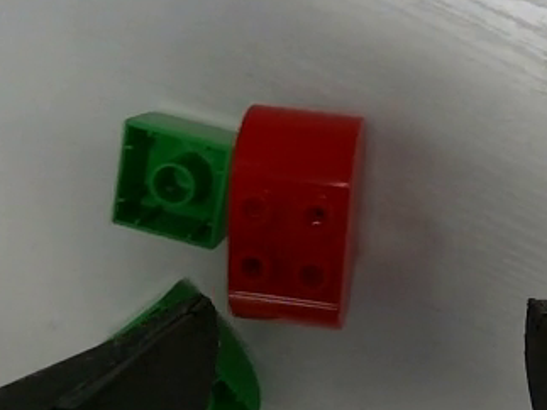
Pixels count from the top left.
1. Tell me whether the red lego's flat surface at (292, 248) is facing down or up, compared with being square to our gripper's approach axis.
Up
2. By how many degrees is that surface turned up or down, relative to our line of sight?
Down by 17°
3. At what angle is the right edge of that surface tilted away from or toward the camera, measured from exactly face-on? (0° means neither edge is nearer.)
Toward by 10°
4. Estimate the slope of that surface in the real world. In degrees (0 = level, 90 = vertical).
2°
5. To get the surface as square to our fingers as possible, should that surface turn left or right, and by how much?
Turn it right by 1°
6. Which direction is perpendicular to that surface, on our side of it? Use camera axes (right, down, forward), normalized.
(-0.20, 0.23, -0.95)
